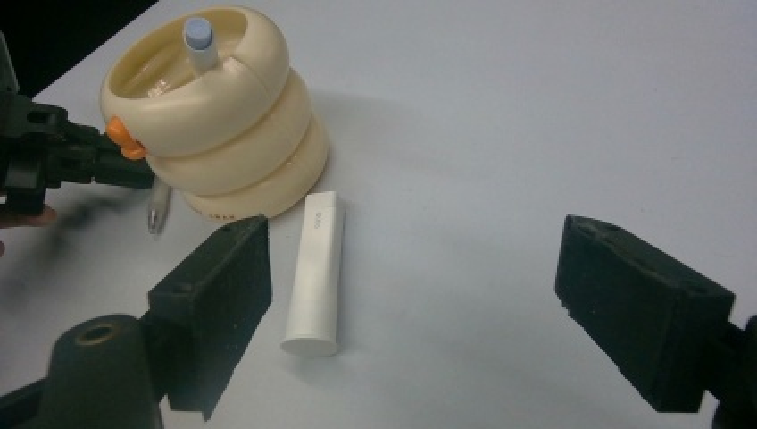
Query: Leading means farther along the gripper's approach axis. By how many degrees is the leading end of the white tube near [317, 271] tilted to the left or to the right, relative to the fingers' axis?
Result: Right by 1°.
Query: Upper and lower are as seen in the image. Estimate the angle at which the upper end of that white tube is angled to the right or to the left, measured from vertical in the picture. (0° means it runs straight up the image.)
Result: Right by 7°.
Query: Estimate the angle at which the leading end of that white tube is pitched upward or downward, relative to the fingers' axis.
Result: Up by 34°.
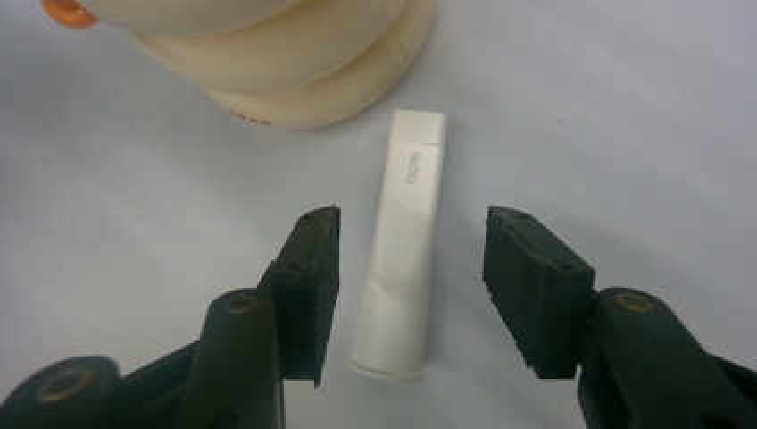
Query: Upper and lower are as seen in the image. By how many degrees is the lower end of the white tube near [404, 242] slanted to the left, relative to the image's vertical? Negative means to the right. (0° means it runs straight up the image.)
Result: 8
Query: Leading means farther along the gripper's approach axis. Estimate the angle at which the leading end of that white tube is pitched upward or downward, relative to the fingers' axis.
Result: Up by 65°.
